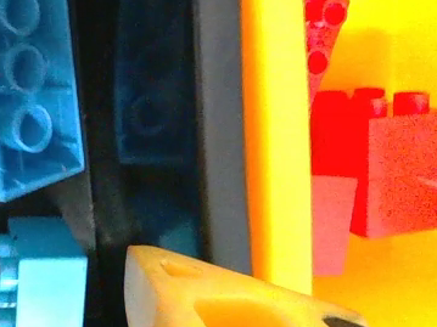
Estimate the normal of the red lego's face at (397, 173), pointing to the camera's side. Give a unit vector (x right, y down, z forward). (0.51, 0.22, -0.83)
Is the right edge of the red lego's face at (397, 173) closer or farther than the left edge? Farther.
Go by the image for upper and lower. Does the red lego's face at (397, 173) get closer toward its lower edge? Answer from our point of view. No.
